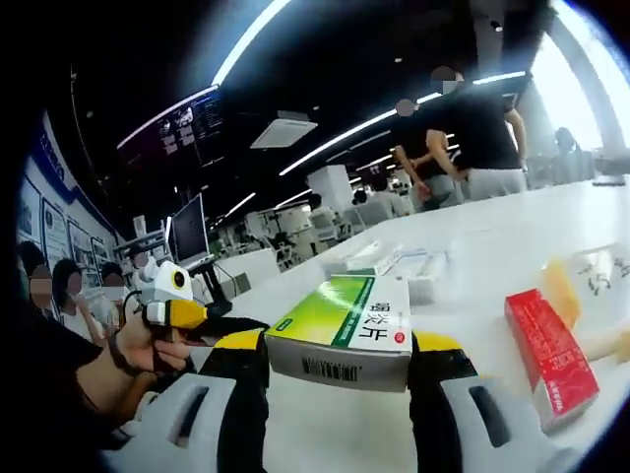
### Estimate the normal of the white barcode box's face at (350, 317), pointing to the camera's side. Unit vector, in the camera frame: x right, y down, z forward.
(-0.09, -0.98, -0.19)

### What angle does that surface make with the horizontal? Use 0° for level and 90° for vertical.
14°

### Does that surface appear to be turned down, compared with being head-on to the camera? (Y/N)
N

